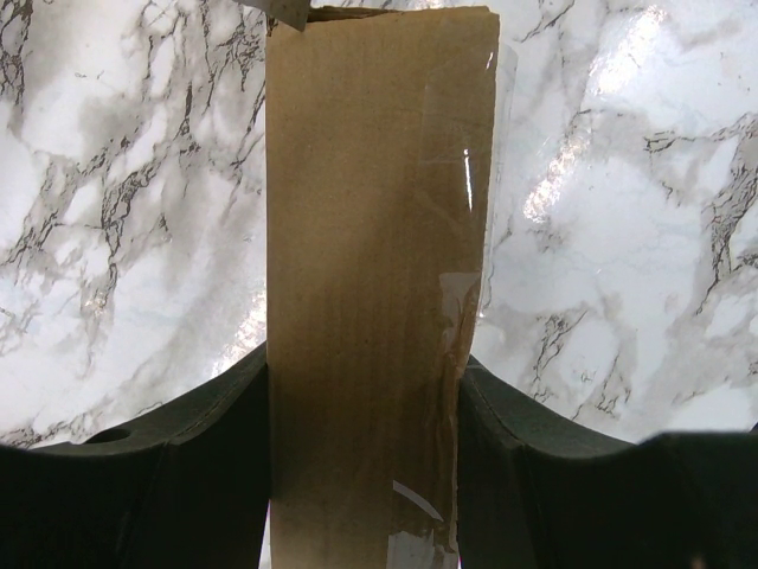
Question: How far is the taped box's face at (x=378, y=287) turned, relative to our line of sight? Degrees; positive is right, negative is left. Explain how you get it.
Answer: Normal (right, down, forward): x=-0.13, y=0.16, z=-0.98
Result: -7

